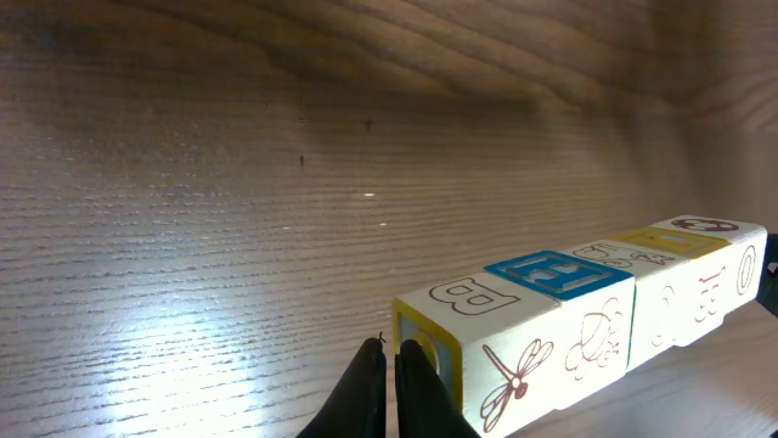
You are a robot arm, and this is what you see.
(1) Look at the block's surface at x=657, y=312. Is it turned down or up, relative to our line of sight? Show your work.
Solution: Normal (right, down, forward): (0.49, 0.17, -0.86)
Result: Down
